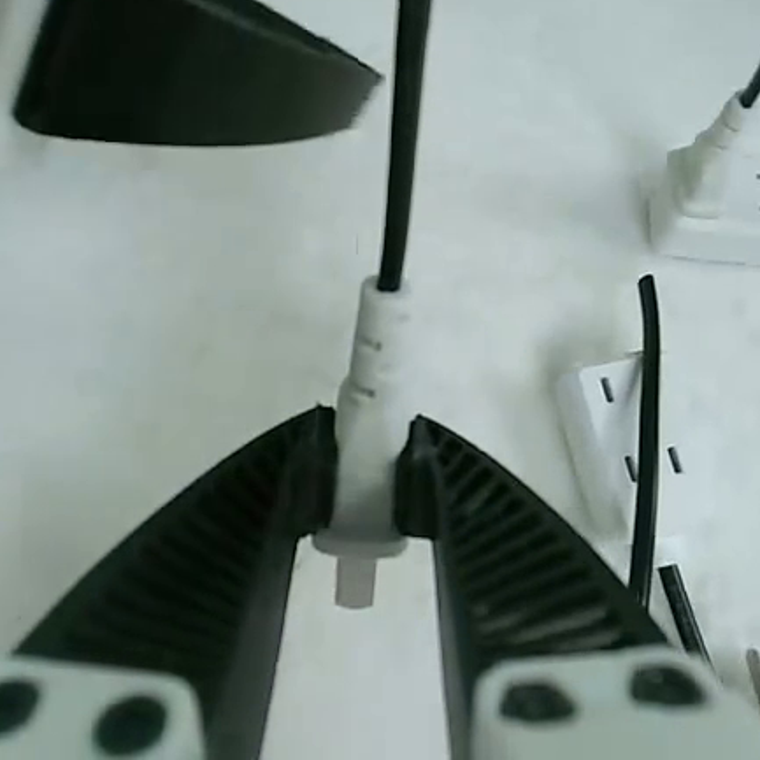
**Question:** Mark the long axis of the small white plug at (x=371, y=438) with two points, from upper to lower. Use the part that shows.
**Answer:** (x=388, y=279) and (x=353, y=608)

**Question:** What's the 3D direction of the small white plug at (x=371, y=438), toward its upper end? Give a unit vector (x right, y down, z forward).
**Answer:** [0.10, -0.94, -0.33]

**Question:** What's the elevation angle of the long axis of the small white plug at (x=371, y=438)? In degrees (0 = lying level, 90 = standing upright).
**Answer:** 43°

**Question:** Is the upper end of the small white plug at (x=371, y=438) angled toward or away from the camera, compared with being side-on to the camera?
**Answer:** Toward

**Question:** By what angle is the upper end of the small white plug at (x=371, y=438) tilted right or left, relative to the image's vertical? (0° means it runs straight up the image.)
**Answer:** 6° right

